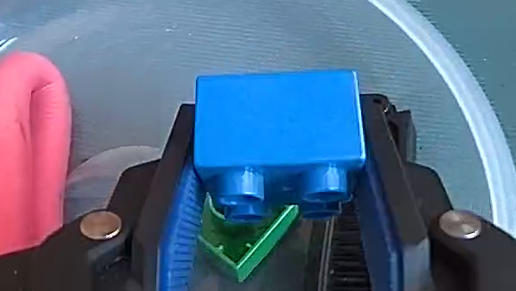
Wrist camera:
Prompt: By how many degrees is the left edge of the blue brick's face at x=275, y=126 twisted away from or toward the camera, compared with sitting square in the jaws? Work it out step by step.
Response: Normal (right, down, forward): (-0.07, -0.45, -0.89)
Line between the fingertips: (1.00, 0.01, -0.02)
Result: 3 deg away

